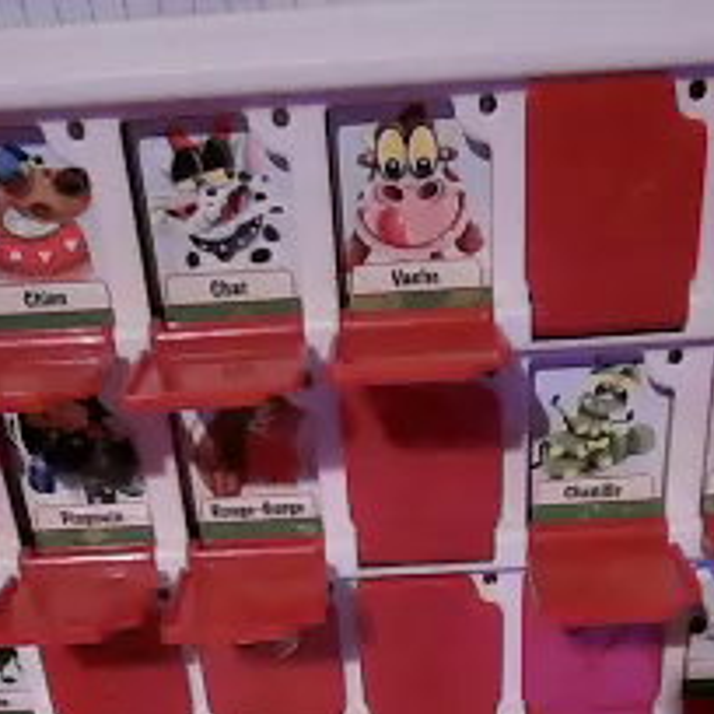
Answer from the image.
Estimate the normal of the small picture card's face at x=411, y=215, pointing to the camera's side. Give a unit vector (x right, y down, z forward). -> [-0.08, 0.30, -0.95]
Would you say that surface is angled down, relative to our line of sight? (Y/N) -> Y
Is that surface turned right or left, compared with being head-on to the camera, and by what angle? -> 2 degrees left
